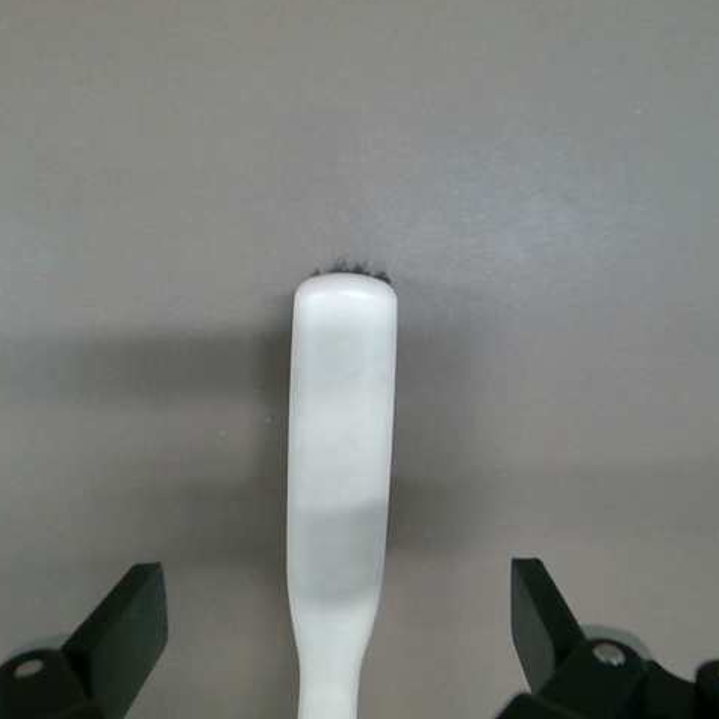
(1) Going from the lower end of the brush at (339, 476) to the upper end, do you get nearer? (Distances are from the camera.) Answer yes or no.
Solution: Yes.
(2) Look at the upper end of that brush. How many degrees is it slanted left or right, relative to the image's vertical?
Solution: 3° right.
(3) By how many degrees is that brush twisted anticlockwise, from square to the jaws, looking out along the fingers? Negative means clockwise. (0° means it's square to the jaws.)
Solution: -4
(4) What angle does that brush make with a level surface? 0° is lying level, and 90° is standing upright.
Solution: 1°.
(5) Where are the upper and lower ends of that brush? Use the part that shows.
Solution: (350, 264) and (327, 718)
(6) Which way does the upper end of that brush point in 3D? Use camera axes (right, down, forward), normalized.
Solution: x=0.05, y=-0.99, z=-0.10
